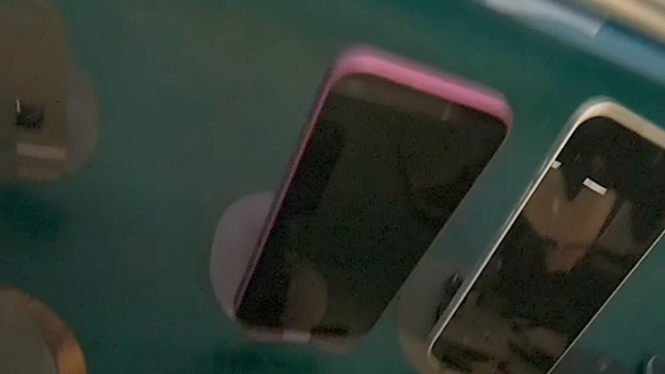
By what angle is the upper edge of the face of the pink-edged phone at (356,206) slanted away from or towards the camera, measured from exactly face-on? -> towards by 46 deg
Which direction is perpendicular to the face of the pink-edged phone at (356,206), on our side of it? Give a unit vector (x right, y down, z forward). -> (0.02, 0.69, -0.72)
